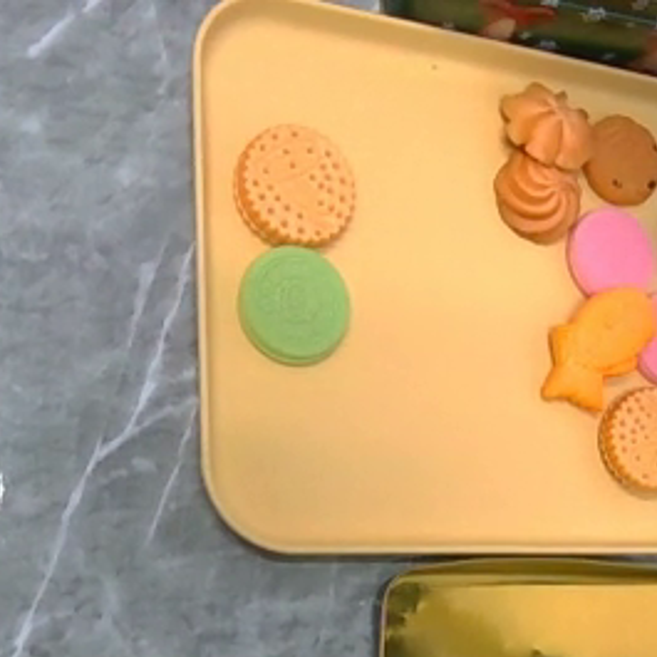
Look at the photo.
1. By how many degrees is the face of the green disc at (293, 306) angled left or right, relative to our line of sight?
19 degrees right
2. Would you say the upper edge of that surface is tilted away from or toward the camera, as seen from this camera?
away
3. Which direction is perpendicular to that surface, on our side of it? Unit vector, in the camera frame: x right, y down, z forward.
x=0.34, y=-0.30, z=-0.89
